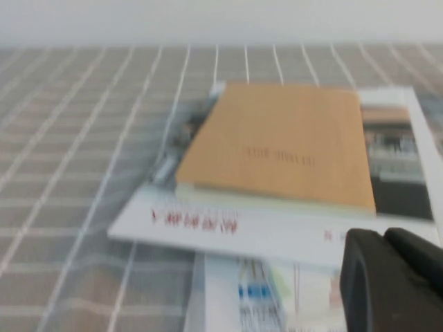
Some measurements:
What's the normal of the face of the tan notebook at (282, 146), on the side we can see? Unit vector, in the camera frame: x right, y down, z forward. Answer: [0.01, -0.83, -0.56]
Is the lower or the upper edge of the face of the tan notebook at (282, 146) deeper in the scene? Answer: the upper edge
